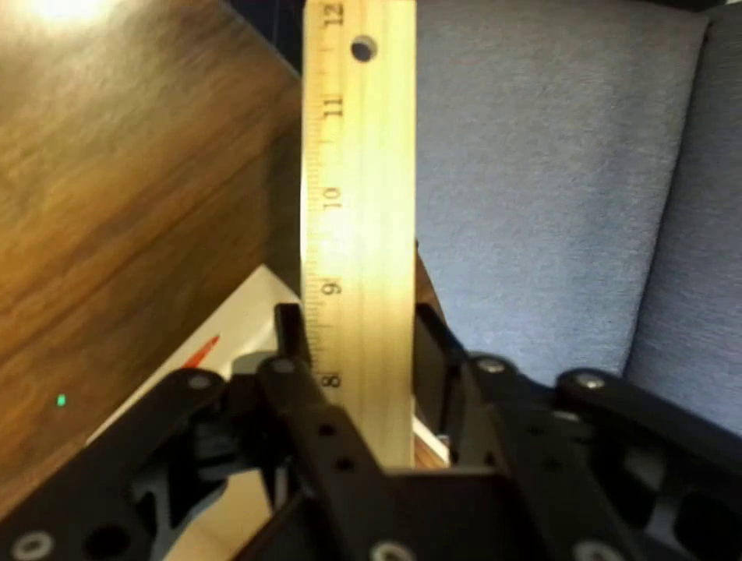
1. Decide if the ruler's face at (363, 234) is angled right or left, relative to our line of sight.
Right.
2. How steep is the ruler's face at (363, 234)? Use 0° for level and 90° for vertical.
15 degrees.
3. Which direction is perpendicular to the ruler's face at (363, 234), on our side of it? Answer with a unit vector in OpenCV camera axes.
(0.27, 0.01, -0.96)
